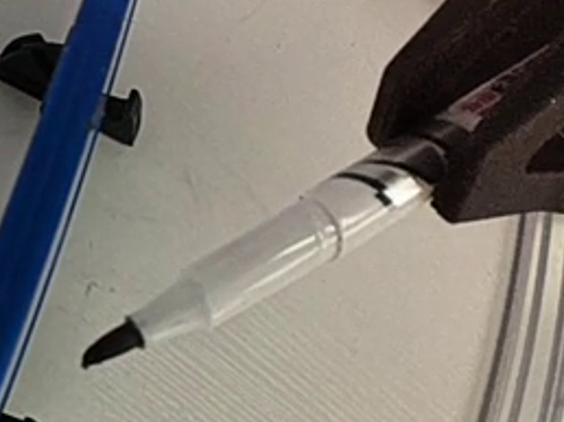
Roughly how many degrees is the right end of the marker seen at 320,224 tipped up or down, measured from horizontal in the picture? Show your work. Ends: right 543,60; left 85,369
Result: Up by 34°.
